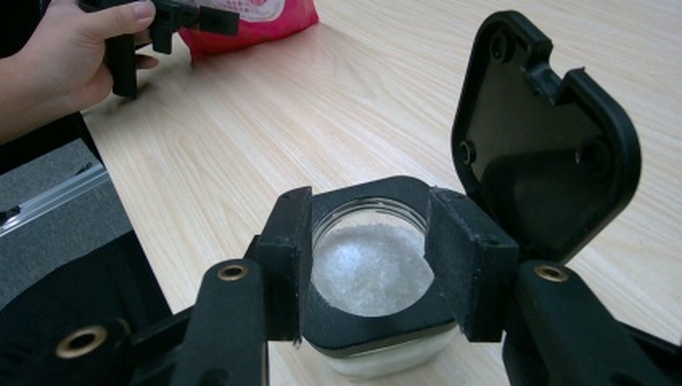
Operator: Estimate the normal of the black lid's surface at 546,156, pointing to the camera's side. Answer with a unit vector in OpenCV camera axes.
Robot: x=-0.98, y=0.20, z=-0.02
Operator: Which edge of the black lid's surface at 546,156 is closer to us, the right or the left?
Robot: the right edge
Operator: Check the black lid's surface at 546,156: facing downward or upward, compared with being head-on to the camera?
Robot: downward
